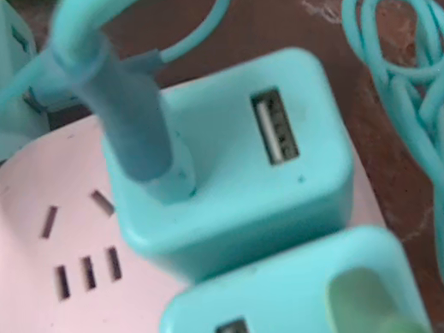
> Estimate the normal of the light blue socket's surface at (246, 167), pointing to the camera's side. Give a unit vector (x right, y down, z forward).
[-0.16, -0.22, -0.96]
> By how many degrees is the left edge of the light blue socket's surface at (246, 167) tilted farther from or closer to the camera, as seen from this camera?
7° farther
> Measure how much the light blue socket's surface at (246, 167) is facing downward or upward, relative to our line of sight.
13° up
